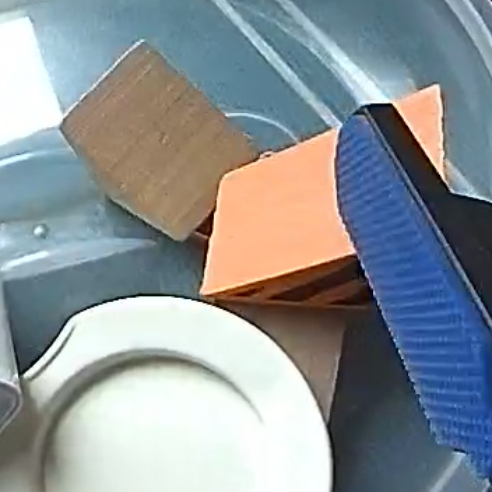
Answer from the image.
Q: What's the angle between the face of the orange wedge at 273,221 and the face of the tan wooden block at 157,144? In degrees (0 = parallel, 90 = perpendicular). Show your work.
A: Normal (right, down, forward): x=-0.66, y=-0.41, z=-0.63
Other normal: x=0.45, y=-0.08, z=-0.89
Result: 72 degrees
